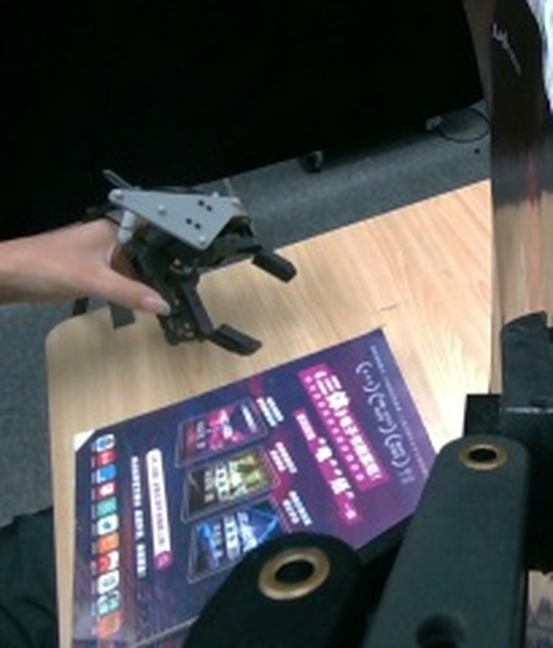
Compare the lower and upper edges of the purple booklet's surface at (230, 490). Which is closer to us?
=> lower
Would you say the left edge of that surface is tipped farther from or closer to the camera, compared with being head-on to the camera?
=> farther
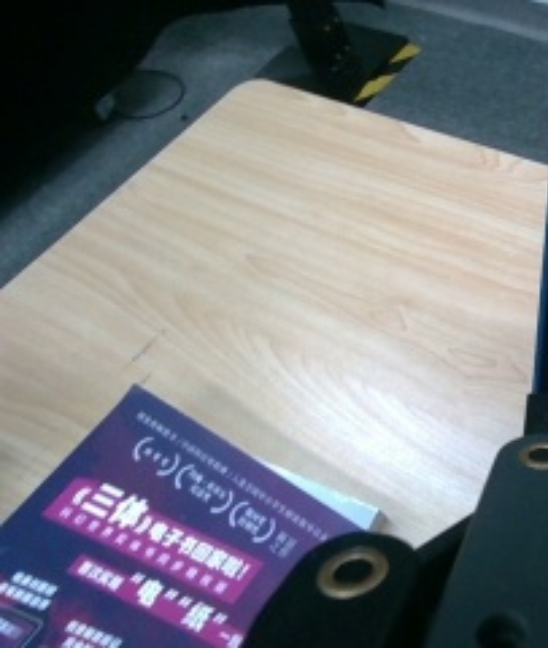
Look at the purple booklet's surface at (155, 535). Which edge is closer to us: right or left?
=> right
